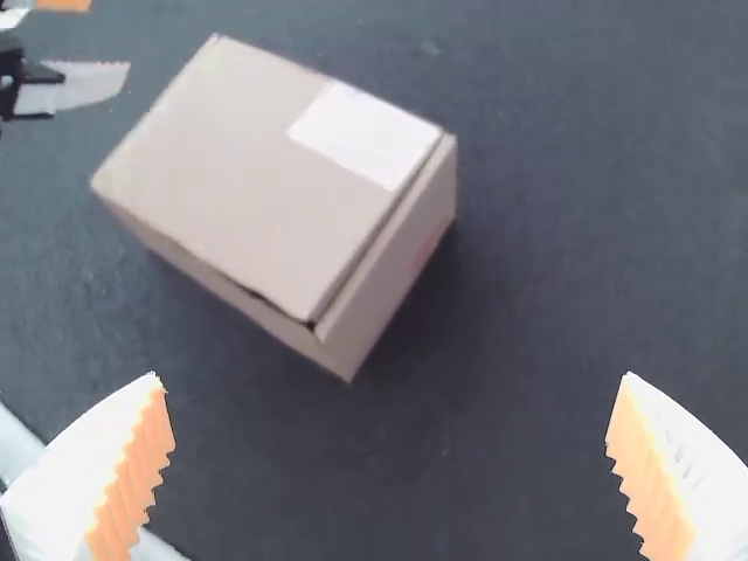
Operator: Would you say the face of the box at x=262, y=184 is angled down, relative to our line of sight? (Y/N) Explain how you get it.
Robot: Normal (right, down, forward): x=-0.12, y=-0.34, z=-0.93
Result: N
